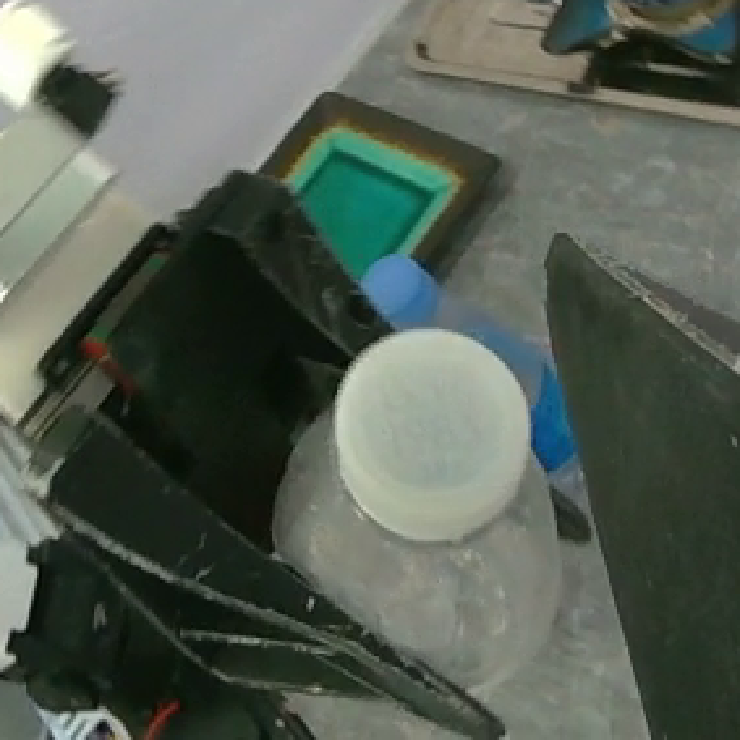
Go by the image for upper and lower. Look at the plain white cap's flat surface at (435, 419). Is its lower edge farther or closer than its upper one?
Closer.
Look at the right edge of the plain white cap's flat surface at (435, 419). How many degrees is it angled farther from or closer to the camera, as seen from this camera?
Farther from the camera by 5 degrees.
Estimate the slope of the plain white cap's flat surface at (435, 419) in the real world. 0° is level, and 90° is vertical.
31 degrees.
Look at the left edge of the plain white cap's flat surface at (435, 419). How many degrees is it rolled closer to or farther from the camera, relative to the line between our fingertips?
Farther from the camera by 3 degrees.
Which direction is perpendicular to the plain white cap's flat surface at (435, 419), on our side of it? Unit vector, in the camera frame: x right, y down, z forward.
[0.03, -0.33, -0.94]
